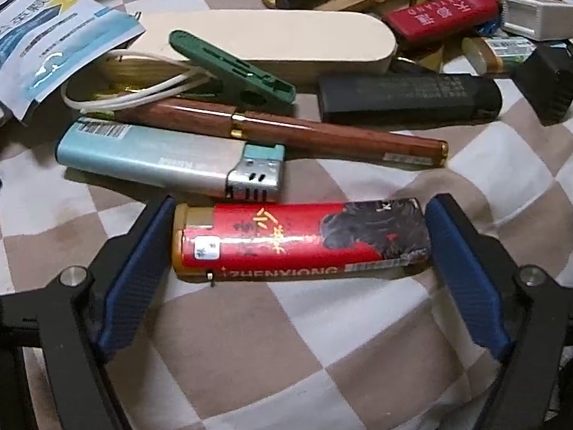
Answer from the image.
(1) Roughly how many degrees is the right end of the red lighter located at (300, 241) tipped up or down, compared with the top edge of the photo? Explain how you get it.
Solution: Ends: right (428, 229); left (171, 243)
Result: 3° up.
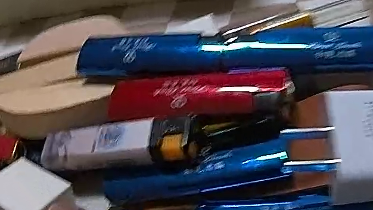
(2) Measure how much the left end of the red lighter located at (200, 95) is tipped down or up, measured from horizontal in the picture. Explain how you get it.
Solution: Ends: left (106, 102); right (294, 90)
Result: 4° down.
